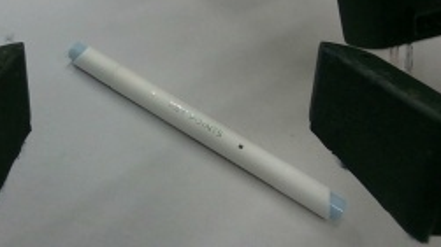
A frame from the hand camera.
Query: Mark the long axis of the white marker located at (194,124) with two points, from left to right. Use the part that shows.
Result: (70,49) and (342,212)
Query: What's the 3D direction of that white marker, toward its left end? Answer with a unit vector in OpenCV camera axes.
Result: [-0.87, -0.50, 0.02]
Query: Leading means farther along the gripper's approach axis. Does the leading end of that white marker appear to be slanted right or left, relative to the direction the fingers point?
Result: left
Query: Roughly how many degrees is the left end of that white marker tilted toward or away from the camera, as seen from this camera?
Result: 5 degrees away
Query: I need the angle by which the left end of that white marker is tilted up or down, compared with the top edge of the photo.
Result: 31 degrees up
